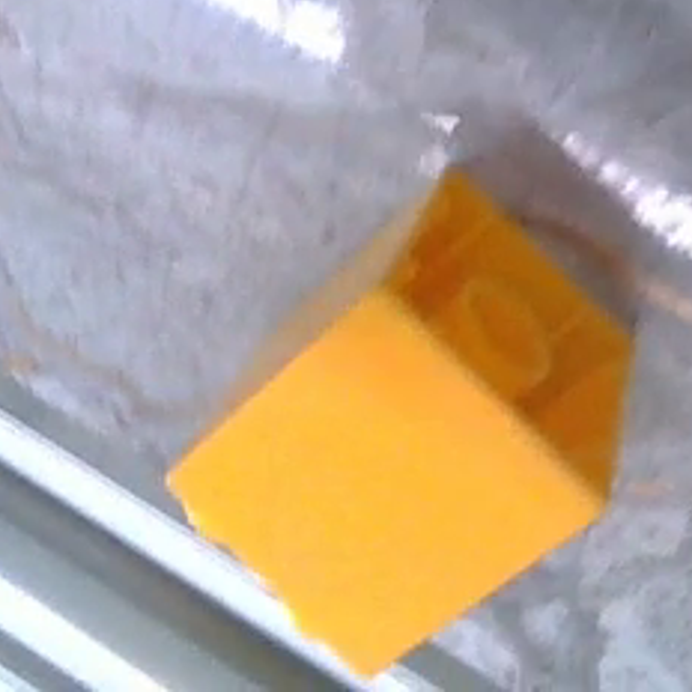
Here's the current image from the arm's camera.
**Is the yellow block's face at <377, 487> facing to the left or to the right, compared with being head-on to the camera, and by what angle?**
20° left

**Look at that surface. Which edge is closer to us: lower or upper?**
upper

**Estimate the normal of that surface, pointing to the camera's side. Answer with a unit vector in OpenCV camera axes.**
x=-0.30, y=0.47, z=-0.83

